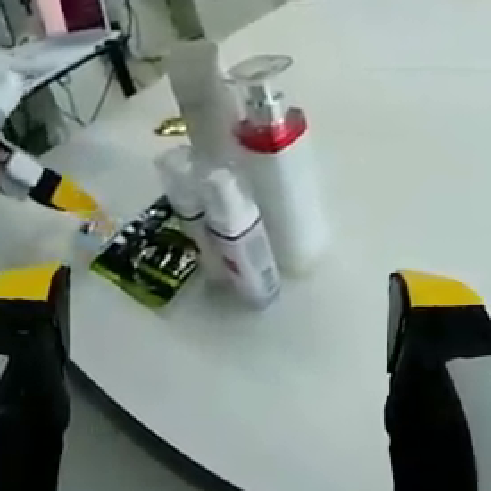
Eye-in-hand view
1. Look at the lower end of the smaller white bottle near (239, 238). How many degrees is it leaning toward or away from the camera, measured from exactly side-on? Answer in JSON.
{"direction": "away", "degrees": 38}
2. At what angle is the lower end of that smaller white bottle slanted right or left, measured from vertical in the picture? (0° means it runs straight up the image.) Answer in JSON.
{"direction": "right", "degrees": 22}
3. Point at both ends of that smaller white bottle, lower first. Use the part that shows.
(267, 304) and (212, 171)
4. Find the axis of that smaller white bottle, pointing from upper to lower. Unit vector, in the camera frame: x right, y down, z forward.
[0.30, 0.74, 0.61]
